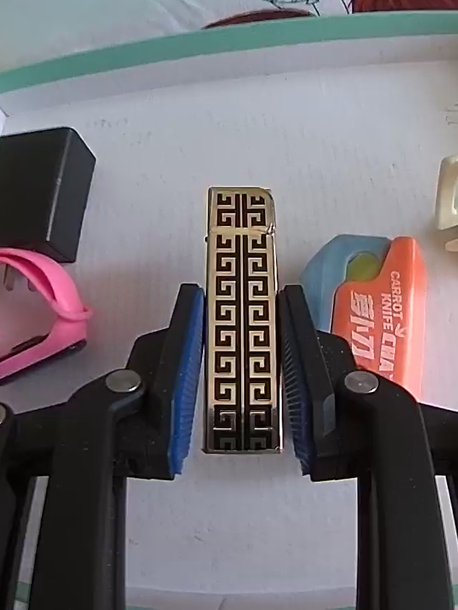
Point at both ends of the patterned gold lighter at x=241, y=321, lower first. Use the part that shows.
x=241, y=453 and x=240, y=187
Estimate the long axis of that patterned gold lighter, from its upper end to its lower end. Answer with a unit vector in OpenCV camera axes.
(-0.01, 0.94, -0.34)
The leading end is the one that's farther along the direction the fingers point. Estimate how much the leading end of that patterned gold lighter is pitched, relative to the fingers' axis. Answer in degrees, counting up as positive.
39
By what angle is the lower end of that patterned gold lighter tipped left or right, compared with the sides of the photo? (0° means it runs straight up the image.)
0°.
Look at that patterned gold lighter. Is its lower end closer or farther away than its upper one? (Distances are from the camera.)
Closer.
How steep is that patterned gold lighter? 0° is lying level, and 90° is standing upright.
4°.
